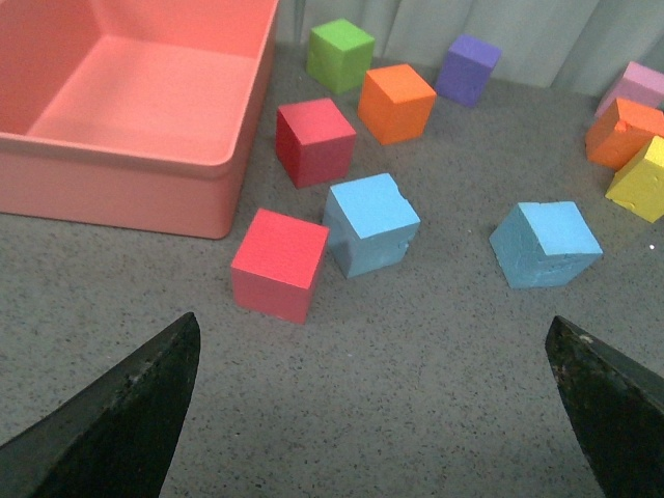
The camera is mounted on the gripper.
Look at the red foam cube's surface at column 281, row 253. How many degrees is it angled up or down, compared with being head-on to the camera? Up by 34°.
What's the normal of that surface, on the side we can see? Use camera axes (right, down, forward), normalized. x=0.14, y=-0.56, z=-0.81
